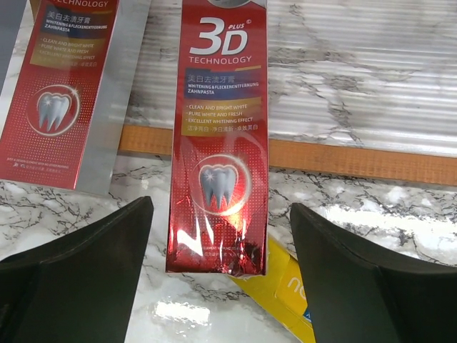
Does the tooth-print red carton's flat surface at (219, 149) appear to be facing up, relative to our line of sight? yes
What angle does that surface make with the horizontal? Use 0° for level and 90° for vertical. 3 degrees
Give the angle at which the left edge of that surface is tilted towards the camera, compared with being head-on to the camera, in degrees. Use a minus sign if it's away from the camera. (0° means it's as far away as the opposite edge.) -5
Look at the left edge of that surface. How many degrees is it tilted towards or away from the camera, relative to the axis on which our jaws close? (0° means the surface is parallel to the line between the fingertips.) 3 degrees away
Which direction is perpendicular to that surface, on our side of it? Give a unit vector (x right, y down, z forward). x=-0.06, y=-0.18, z=-0.98
